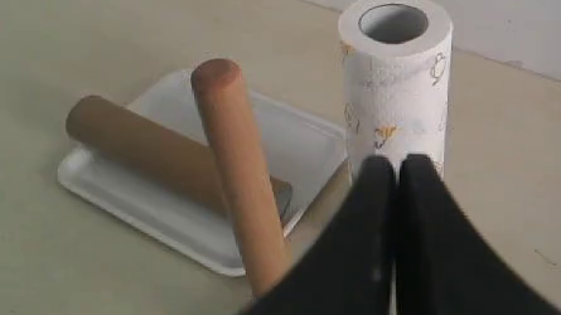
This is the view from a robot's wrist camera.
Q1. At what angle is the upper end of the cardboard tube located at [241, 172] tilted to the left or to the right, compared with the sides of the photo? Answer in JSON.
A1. {"direction": "left", "degrees": 16}

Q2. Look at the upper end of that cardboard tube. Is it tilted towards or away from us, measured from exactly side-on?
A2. towards

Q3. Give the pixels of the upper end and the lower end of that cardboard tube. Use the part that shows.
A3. [210, 60] and [274, 290]

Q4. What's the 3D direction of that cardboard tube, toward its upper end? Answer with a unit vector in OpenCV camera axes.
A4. (-0.16, -0.68, -0.71)

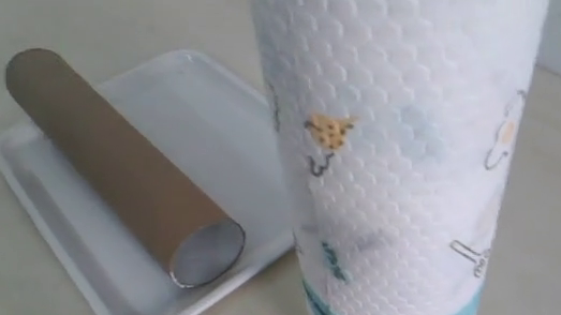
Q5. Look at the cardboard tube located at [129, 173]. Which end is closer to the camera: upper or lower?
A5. lower

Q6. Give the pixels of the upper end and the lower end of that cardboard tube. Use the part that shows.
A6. [21, 51] and [220, 275]

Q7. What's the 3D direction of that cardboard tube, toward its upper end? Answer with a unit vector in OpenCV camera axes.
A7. (-0.59, -0.49, 0.65)

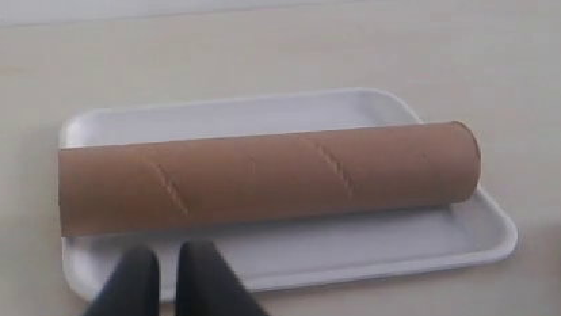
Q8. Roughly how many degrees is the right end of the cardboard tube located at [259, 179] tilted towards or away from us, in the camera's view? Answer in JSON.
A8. {"direction": "away", "degrees": 19}

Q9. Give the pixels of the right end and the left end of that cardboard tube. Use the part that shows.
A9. [481, 165] and [59, 192]

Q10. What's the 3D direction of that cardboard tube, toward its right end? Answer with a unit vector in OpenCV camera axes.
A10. (0.94, -0.06, 0.33)

